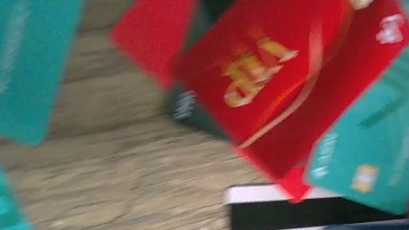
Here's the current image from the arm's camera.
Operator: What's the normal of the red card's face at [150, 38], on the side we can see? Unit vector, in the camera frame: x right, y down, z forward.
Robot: x=0.11, y=0.02, z=-0.99
